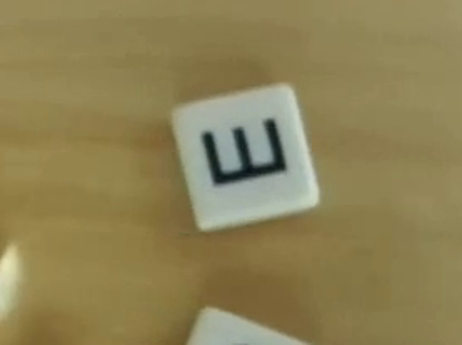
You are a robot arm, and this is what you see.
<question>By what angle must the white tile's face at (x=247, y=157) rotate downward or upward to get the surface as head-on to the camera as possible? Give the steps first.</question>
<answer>Normal (right, down, forward): (0.03, -0.32, -0.95)
Result: turn it down by 20 degrees</answer>
